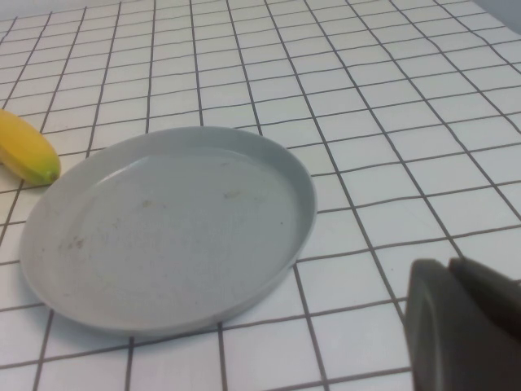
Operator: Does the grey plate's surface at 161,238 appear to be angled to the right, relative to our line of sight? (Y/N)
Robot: N
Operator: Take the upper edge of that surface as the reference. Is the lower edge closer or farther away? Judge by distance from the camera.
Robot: Closer.
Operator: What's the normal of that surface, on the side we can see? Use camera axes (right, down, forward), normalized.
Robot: (-0.10, -0.75, -0.66)
